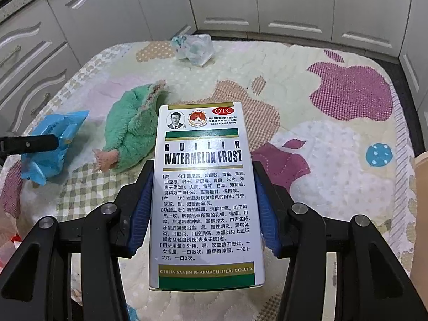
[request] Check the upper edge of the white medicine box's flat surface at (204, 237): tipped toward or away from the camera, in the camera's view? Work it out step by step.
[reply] Normal (right, down, forward): [0.00, -0.51, -0.86]
Result: Away.
